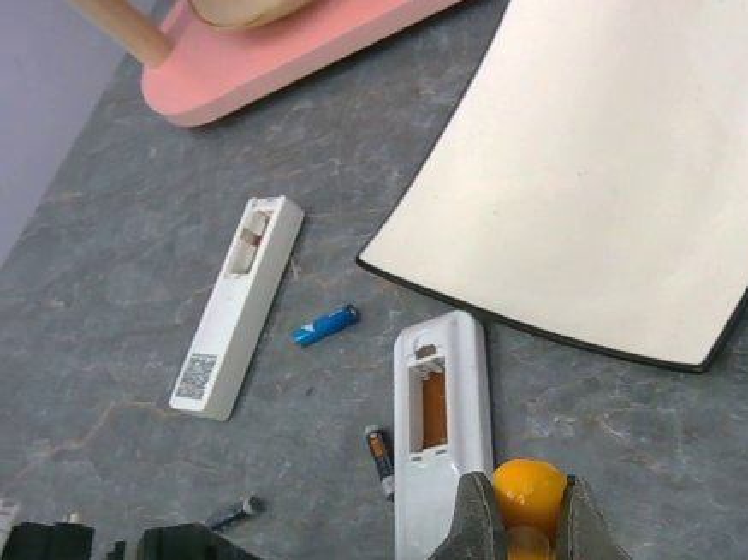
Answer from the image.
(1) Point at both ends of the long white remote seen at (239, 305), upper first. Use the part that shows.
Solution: (282, 196) and (195, 415)
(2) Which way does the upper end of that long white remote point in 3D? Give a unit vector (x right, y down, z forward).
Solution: x=0.30, y=-0.87, z=0.40
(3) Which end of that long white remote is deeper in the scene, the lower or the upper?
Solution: the upper end
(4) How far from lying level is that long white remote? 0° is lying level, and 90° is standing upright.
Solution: 2°
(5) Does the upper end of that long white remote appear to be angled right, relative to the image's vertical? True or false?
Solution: true
